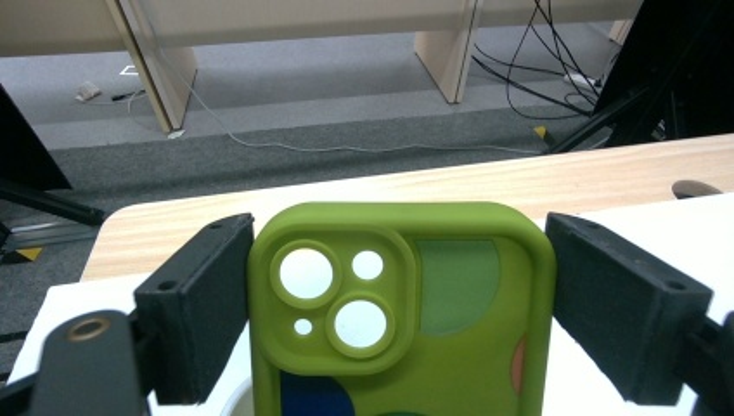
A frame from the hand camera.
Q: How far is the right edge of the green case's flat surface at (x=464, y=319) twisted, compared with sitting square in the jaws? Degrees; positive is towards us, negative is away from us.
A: 0
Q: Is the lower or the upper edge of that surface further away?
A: Lower
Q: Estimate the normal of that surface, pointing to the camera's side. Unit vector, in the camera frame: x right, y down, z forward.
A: (0.00, 0.13, -0.99)
